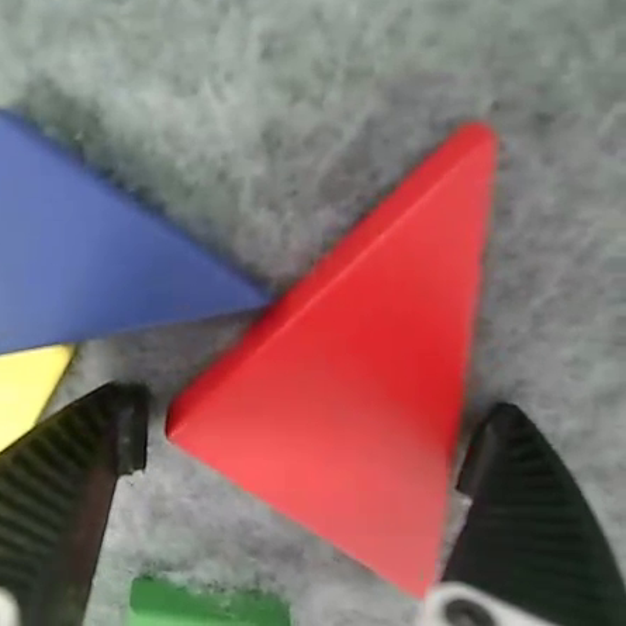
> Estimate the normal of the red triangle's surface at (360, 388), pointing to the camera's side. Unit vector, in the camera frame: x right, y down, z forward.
(0.16, 0.54, -0.83)
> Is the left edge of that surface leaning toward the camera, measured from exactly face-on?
Yep.
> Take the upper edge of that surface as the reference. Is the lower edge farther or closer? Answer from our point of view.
Farther.
